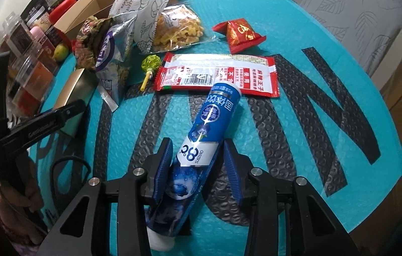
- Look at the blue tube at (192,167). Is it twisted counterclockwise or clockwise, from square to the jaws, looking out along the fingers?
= clockwise
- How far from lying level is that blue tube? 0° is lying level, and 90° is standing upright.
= 3 deg
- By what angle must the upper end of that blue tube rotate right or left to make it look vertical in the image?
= turn it 25 deg left
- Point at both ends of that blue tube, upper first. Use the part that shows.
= (228,81) and (151,248)
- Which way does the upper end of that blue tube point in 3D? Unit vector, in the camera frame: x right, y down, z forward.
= [0.39, -0.86, 0.33]
